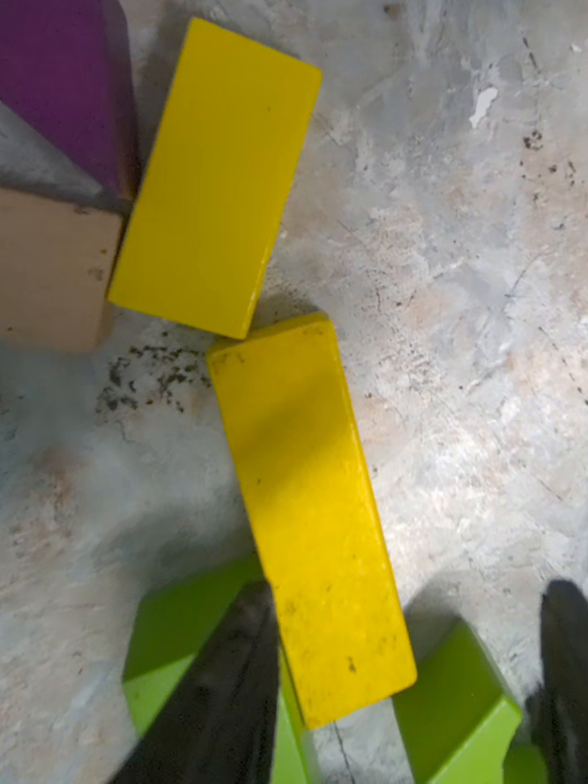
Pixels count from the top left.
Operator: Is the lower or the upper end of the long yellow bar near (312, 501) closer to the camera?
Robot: Upper
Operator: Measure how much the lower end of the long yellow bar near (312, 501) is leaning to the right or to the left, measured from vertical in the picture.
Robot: Right by 13°
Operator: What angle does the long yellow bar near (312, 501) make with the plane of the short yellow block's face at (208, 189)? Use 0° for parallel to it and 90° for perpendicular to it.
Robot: 1°
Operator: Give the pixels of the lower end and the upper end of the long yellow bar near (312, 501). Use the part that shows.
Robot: (360, 710) and (271, 324)
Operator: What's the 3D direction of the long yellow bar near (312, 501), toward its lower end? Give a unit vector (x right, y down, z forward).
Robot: [0.25, 0.94, 0.25]
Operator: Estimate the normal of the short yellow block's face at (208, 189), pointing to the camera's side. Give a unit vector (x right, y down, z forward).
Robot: [0.07, 0.25, -0.96]
